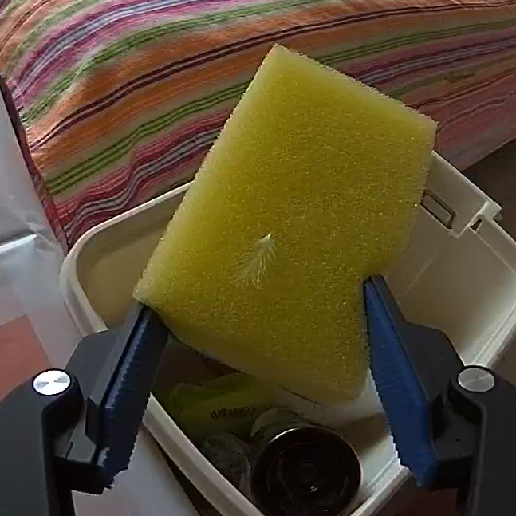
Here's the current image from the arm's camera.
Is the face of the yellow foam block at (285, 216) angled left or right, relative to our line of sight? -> Right
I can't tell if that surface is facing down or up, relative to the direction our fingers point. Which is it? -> Up
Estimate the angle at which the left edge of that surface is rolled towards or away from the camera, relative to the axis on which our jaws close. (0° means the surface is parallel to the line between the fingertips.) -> Towards by 12 degrees
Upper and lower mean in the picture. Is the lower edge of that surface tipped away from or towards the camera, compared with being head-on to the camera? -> Towards
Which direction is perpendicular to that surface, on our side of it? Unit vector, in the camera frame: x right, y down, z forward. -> (0.21, -0.29, -0.93)
